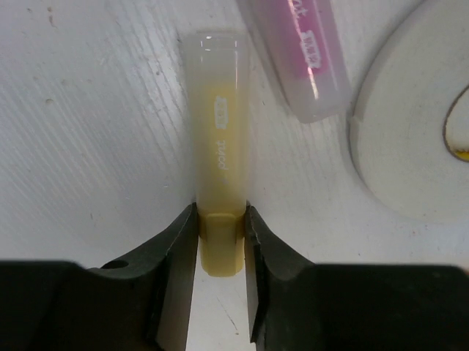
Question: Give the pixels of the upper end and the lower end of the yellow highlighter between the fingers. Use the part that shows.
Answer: <217, 33> and <224, 276>

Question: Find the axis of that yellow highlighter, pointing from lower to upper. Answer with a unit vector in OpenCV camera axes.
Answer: x=-0.01, y=-0.92, z=-0.40

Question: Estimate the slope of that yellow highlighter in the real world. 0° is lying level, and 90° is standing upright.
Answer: 6 degrees

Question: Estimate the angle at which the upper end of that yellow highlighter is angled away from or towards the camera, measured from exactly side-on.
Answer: towards by 24 degrees

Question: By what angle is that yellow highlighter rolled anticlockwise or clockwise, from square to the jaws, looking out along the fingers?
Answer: anticlockwise by 1 degree

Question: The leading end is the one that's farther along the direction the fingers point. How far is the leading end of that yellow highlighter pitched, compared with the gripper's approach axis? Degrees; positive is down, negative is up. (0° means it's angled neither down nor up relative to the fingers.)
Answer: -64

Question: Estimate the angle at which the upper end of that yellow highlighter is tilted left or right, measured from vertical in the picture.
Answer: left by 2 degrees

